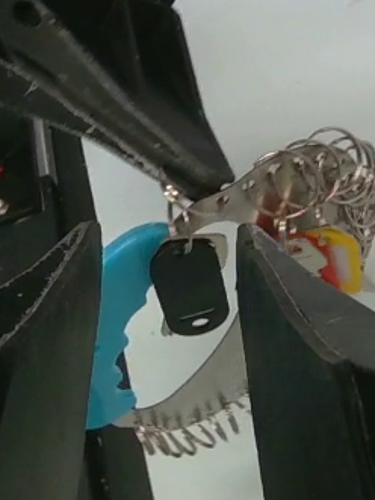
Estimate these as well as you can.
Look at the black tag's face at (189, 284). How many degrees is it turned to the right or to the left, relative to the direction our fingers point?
2 deg to the right.

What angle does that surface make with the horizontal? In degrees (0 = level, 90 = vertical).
50 deg.

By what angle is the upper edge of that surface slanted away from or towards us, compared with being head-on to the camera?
20 deg towards us.

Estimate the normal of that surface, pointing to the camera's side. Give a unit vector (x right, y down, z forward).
(0.04, 0.29, -0.96)

